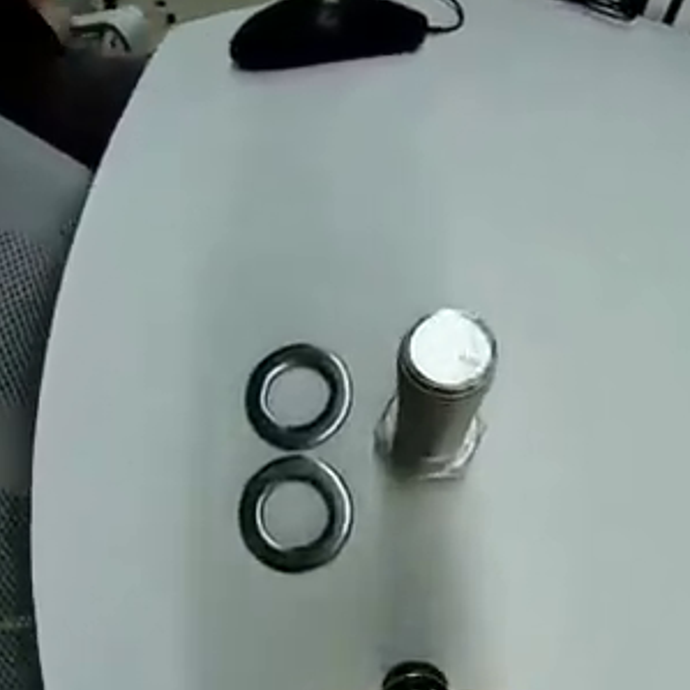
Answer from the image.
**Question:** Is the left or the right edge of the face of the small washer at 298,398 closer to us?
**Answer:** Right

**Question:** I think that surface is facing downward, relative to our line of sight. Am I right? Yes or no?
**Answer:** No

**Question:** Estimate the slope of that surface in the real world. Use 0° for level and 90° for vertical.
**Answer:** 0°

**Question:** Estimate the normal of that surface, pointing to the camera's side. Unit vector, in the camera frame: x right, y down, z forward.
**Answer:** (-0.11, -0.44, -0.89)

